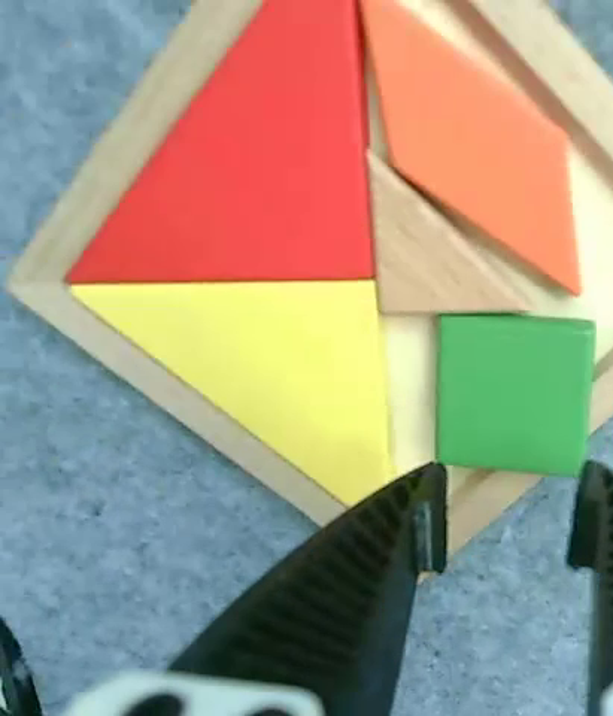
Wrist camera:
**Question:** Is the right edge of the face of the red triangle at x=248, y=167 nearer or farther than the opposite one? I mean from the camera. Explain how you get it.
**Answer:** Normal (right, down, forward): x=-0.29, y=0.37, z=-0.88
Result: nearer

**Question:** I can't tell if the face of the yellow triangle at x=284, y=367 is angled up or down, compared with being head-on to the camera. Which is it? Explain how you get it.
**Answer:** Normal (right, down, forward): x=-0.26, y=0.41, z=-0.87
Result: down

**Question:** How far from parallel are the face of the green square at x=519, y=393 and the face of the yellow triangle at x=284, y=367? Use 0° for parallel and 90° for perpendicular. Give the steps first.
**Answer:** Normal (right, down, forward): x=-0.37, y=0.32, z=-0.87
Other normal: x=-0.26, y=0.41, z=-0.87
Result: 8 degrees

